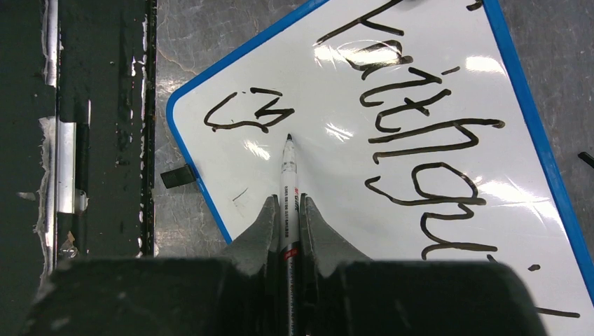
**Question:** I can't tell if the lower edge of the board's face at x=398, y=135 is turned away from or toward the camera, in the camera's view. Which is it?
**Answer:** away

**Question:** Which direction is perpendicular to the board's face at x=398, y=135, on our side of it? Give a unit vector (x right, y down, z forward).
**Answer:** [-0.36, 0.27, -0.89]

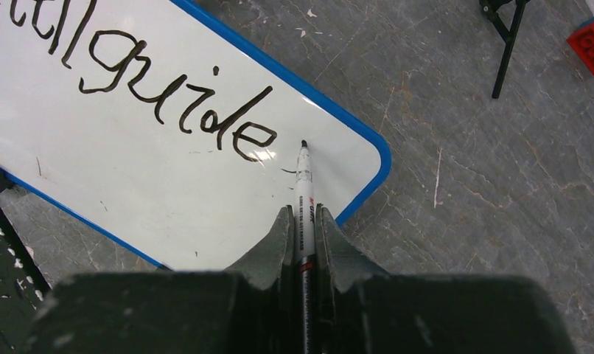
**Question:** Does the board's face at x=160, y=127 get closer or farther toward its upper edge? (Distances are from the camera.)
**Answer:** closer

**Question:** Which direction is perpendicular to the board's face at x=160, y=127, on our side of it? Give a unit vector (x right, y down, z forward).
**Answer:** [-0.26, 0.48, -0.84]

